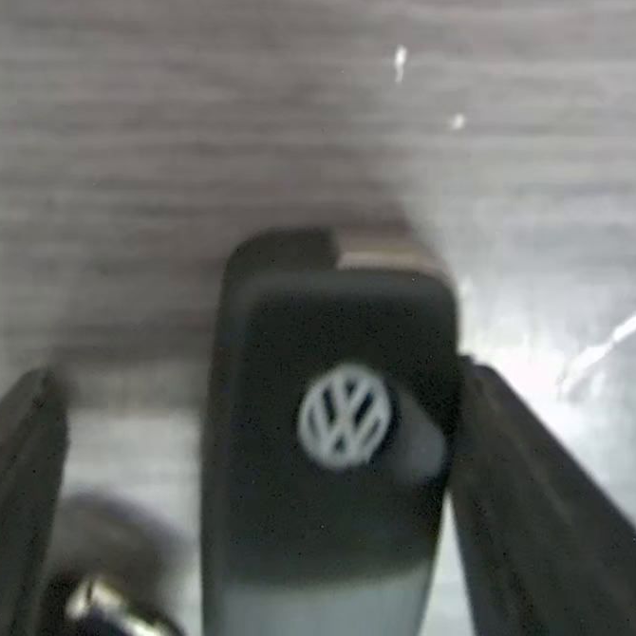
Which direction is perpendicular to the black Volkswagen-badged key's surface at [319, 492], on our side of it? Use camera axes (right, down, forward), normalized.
x=0.09, y=0.47, z=-0.88
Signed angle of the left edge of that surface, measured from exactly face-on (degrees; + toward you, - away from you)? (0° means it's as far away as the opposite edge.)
6
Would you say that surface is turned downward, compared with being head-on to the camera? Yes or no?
Yes.
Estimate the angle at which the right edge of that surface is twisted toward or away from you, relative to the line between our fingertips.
1 degree toward.
